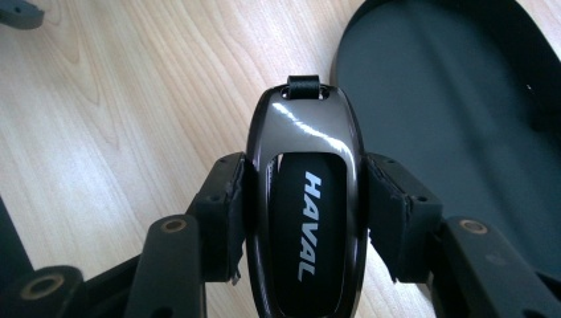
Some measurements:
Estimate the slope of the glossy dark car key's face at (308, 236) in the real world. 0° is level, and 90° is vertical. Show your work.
Normal (right, down, forward): [-0.06, 0.02, -1.00]
Up: [0.00, -0.07, -1.00]
Result: 6 deg.

